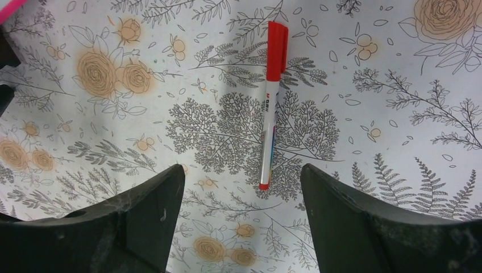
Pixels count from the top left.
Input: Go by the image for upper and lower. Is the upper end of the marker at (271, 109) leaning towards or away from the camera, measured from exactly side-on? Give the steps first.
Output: Ends: upper (279, 21); lower (262, 190)
Axis, lower to upper (right, down, forward): (0.05, -0.93, -0.38)
Result: Towards the camera.
